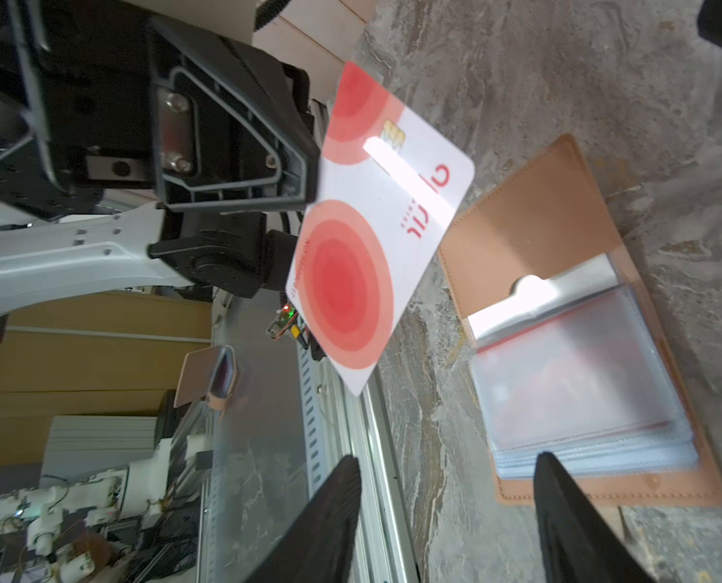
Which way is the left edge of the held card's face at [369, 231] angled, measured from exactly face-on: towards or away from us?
Away
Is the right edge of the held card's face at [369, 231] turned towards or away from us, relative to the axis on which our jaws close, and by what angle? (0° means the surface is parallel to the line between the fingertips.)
37° towards
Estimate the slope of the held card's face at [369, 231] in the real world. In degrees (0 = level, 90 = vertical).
21°
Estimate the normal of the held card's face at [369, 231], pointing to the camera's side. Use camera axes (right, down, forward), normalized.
[-0.77, 0.16, -0.61]
